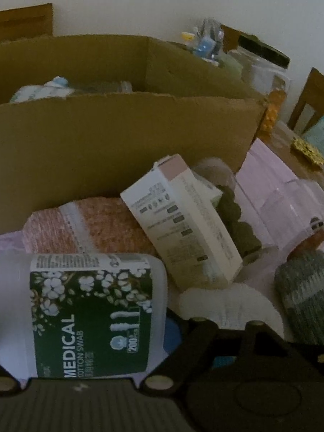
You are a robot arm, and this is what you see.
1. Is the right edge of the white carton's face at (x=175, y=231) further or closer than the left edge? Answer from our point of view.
Closer
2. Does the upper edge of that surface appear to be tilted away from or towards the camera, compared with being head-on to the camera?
Towards
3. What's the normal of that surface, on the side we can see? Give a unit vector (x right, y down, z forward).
(-0.56, 0.45, -0.70)
